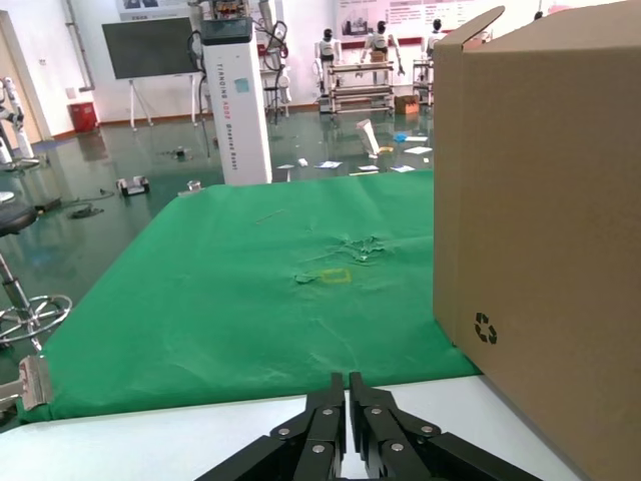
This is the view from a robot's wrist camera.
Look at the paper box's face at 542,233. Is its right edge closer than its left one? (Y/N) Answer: Y
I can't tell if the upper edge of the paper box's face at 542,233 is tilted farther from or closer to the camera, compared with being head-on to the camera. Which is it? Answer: closer
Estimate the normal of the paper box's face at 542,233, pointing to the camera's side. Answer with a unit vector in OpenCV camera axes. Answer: x=-0.95, y=0.20, z=-0.25
